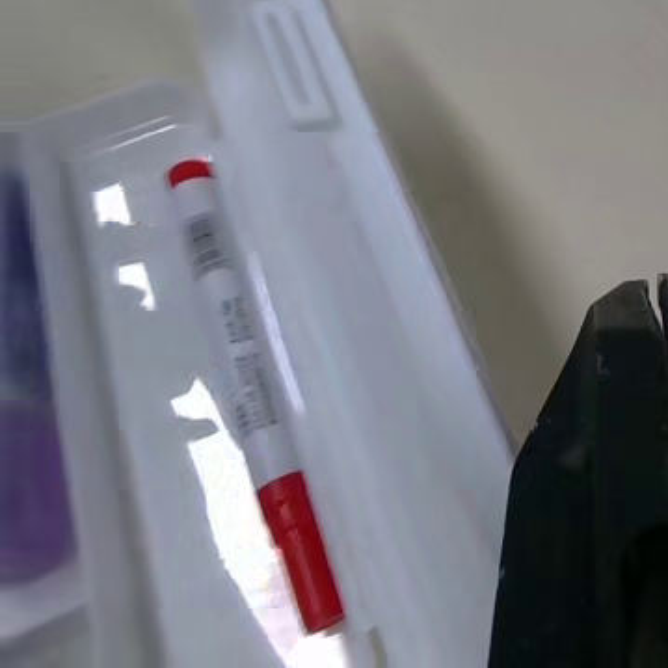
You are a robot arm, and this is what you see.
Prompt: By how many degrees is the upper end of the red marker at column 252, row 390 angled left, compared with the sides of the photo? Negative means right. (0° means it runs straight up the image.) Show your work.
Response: Ends: upper column 184, row 161; lower column 326, row 629
Result: 17

